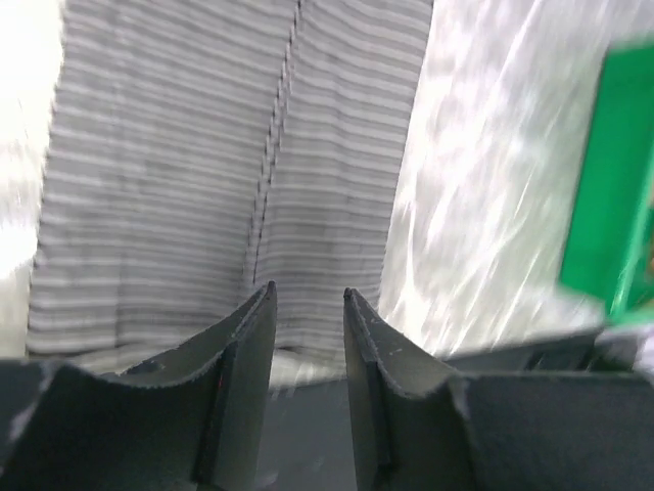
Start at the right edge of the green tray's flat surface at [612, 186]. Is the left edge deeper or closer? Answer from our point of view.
Deeper.

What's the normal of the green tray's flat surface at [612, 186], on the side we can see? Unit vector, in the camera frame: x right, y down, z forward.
(-0.96, -0.06, -0.28)

